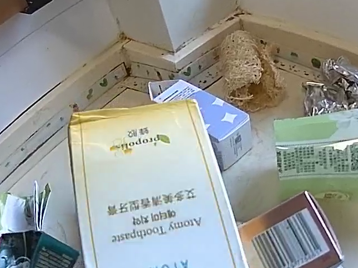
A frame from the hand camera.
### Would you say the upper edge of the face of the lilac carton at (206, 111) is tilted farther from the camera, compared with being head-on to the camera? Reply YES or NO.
YES

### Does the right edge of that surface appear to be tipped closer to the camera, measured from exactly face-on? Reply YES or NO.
YES

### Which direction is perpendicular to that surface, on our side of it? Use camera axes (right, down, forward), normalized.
x=-0.25, y=-0.68, z=-0.69

